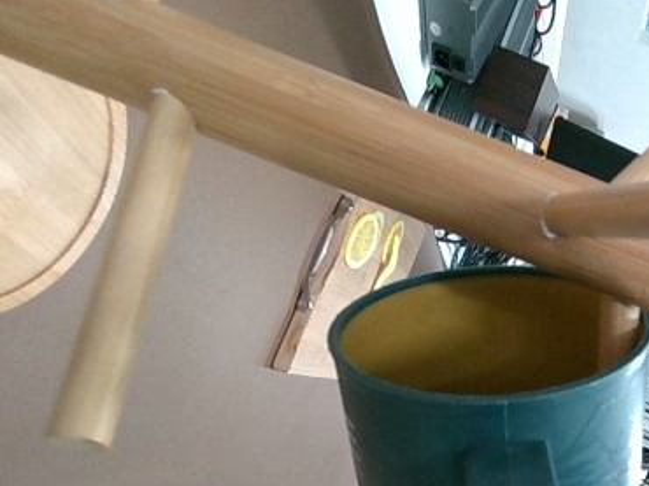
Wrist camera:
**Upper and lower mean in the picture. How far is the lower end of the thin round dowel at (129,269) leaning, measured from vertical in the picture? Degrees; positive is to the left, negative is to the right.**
17

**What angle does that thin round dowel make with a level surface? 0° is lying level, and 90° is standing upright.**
17°

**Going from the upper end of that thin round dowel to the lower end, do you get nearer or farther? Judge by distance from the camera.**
Nearer

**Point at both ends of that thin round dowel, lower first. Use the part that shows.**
(77,442) and (181,99)

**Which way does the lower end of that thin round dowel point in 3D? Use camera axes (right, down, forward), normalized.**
(-0.18, 0.86, -0.48)

